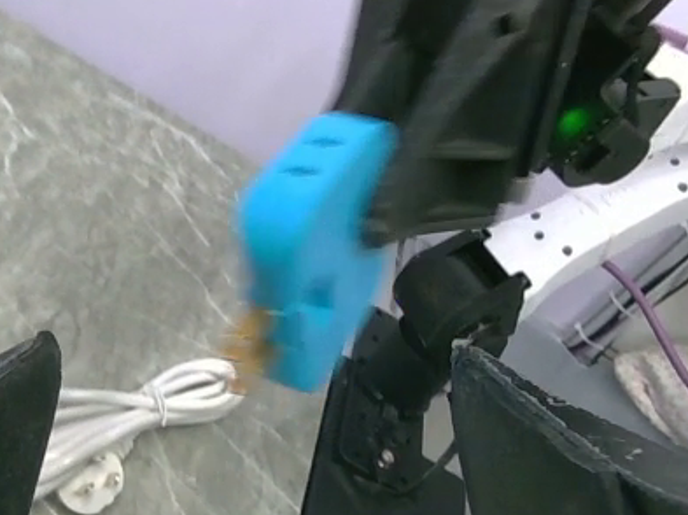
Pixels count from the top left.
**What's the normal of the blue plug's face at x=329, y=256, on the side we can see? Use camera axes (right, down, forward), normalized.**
x=0.90, y=0.25, z=-0.37

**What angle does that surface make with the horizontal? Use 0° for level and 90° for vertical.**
62°

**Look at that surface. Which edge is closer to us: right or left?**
Left

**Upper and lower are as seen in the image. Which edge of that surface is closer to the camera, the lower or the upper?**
Upper

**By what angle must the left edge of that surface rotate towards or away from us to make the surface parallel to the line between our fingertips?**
Turn it 60° away from us

